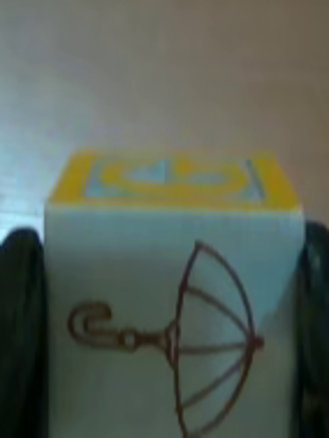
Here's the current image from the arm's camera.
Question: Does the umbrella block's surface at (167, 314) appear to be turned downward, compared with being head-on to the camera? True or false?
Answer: True.

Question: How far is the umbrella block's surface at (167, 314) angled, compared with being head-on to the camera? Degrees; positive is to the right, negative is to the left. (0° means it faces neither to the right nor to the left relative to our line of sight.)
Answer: 3

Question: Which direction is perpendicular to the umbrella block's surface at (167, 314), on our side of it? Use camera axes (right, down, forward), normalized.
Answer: [0.04, 0.27, -0.96]

